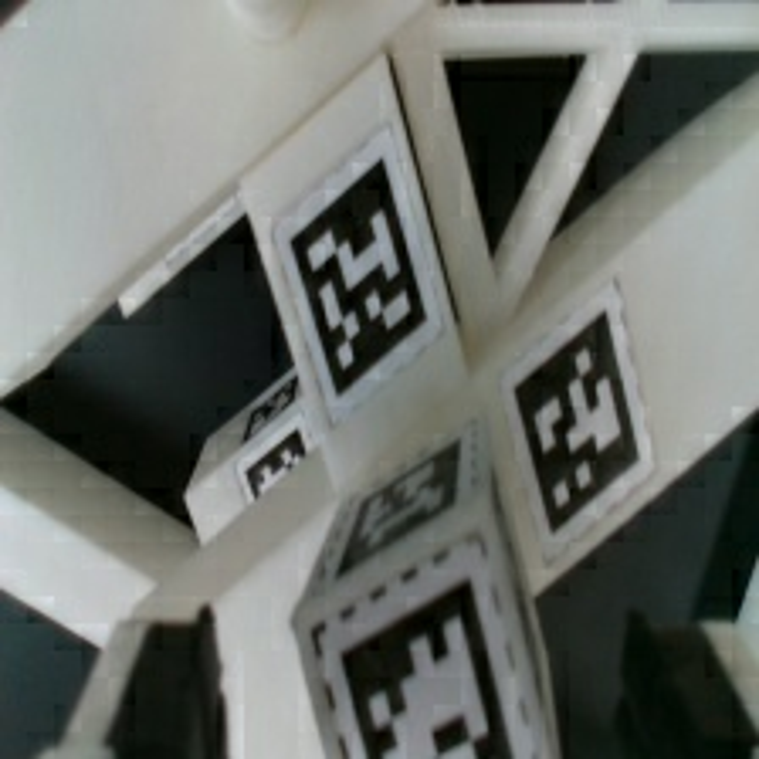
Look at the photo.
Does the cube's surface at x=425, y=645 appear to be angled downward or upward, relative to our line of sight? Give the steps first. Normal (right, down, forward): x=-0.04, y=0.22, z=-0.97
Result: down
